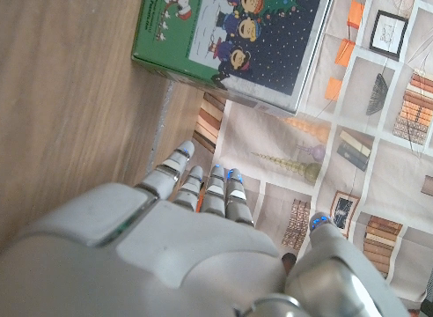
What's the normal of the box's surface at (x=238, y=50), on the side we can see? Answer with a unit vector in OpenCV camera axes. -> x=-0.07, y=0.11, z=-0.99
